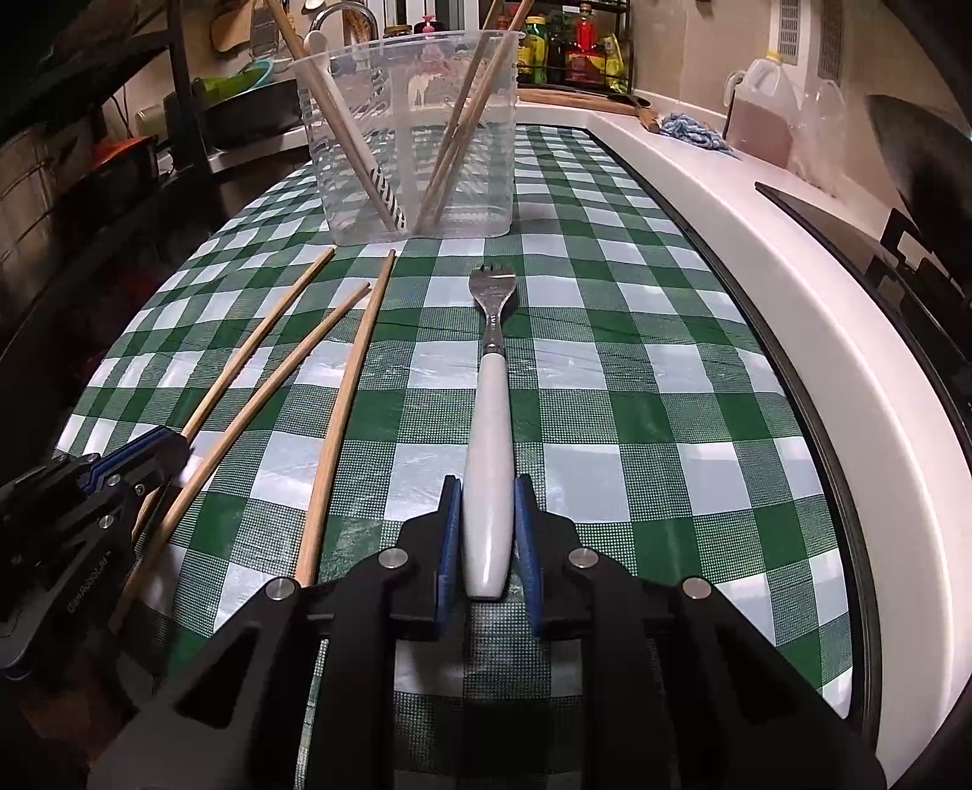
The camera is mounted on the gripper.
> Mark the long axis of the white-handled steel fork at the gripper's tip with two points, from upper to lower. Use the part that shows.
(493,266) and (486,601)
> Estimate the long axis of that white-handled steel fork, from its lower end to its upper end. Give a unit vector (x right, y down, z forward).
x=0.03, y=-0.73, z=0.68
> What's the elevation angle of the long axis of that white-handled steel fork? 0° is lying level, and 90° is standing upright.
3 degrees.
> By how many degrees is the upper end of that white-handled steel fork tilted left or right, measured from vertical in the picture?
Right by 1 degree.
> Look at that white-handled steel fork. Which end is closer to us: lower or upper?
The lower end.
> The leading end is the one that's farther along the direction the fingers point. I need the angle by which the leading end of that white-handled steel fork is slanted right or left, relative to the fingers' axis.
Right by 2 degrees.
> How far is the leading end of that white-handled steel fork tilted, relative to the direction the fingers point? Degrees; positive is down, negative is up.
-33
